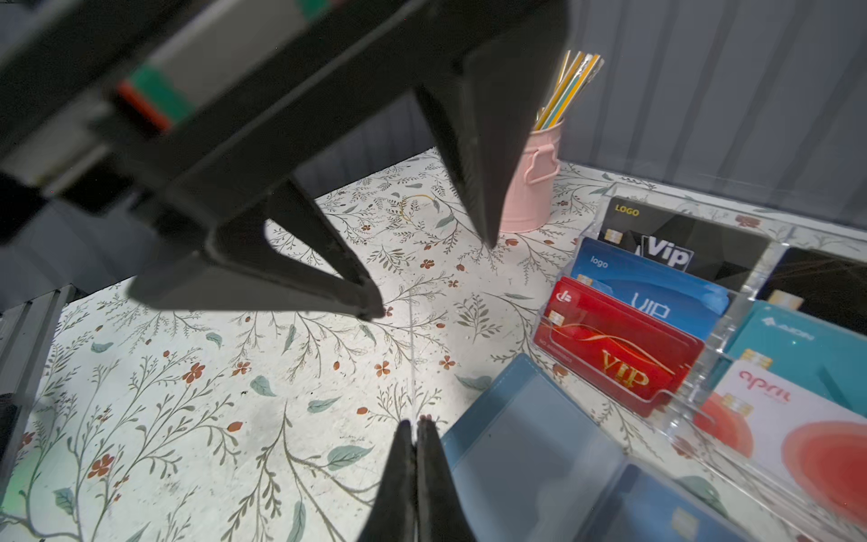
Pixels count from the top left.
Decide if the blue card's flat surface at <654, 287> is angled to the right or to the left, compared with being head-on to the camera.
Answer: To the left.
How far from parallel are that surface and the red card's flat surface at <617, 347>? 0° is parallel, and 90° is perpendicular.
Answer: 1°.
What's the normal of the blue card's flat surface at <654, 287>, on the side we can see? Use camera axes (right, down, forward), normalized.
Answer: (-0.70, 0.03, -0.71)
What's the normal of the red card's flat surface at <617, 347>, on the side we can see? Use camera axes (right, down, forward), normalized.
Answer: (-0.70, 0.05, -0.71)
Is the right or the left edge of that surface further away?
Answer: The left edge.
